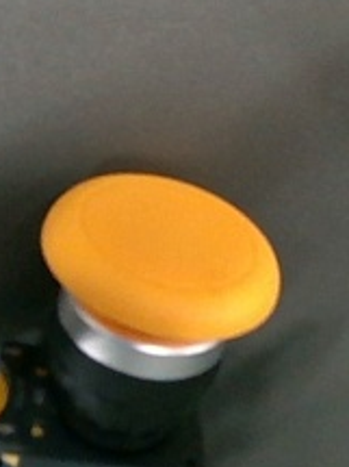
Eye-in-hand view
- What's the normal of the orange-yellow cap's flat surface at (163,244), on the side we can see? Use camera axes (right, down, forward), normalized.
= x=0.15, y=-0.67, z=-0.73
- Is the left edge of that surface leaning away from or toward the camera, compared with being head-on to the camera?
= Toward
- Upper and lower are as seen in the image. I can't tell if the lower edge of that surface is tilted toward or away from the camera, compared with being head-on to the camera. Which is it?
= Toward
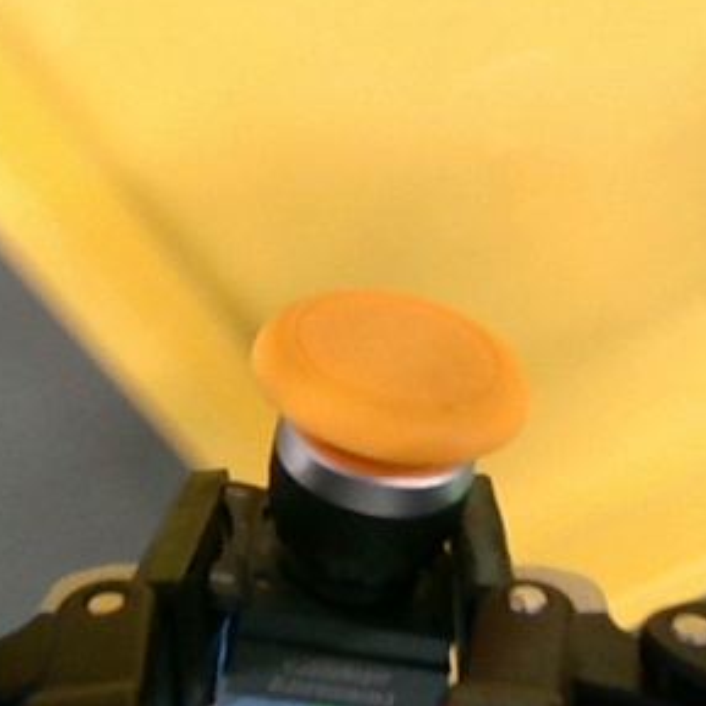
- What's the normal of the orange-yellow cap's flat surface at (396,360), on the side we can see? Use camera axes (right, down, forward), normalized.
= x=0.14, y=-0.80, z=-0.58
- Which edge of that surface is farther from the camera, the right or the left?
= Right
